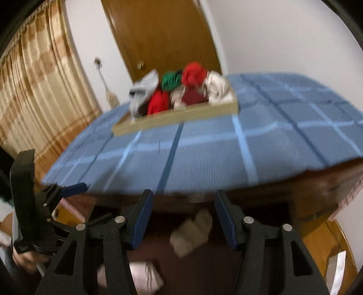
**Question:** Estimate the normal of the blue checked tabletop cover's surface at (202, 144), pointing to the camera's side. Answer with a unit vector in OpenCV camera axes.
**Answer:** (-0.29, -0.77, -0.57)

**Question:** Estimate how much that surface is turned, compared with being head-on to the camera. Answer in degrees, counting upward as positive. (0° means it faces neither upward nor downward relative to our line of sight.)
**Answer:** 53

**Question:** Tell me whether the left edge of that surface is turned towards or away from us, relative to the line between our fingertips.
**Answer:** away from us

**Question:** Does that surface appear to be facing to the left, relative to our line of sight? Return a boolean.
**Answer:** true

